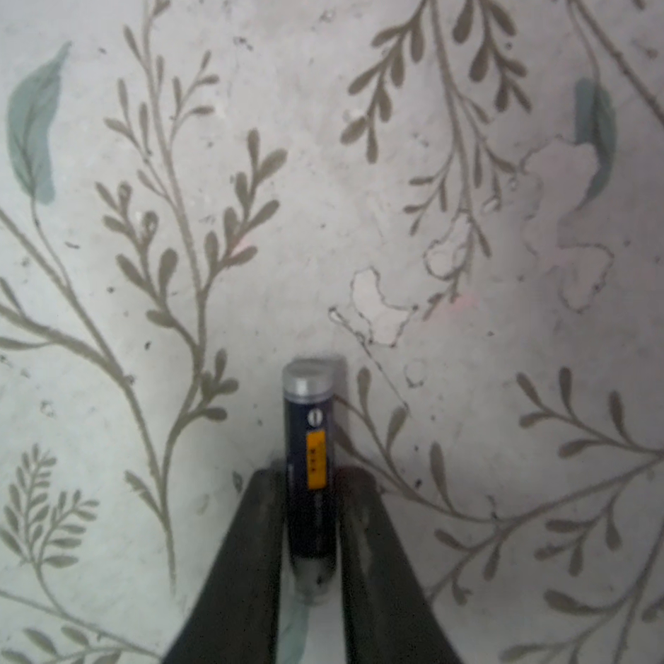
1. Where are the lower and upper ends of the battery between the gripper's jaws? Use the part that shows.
(313, 598) and (305, 358)
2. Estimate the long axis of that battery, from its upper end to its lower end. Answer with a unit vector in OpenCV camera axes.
[0.02, 0.94, 0.33]
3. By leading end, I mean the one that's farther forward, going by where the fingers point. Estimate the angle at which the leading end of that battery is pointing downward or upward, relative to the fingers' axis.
71° upward.
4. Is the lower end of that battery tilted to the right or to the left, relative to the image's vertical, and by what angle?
2° to the right.
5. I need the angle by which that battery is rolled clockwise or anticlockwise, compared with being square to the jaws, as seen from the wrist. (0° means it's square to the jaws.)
2° anticlockwise.
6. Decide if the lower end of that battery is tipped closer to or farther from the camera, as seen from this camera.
Farther from the camera.
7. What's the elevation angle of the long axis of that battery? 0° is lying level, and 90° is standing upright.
2°.
